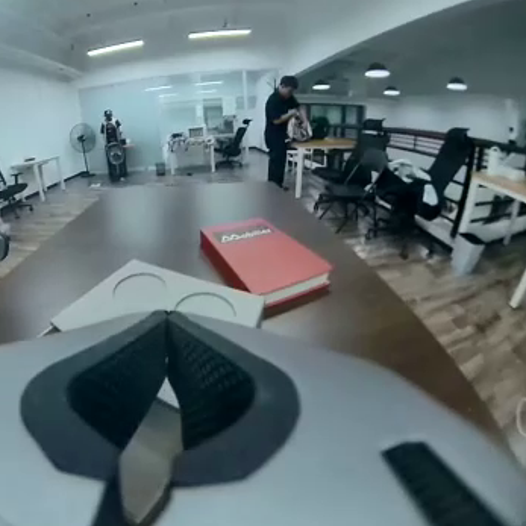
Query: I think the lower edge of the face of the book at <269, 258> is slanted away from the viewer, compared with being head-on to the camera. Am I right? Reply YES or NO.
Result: NO
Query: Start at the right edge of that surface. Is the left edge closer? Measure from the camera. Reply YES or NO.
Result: YES
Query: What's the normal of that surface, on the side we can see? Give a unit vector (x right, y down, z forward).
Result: x=0.11, y=-0.83, z=-0.55
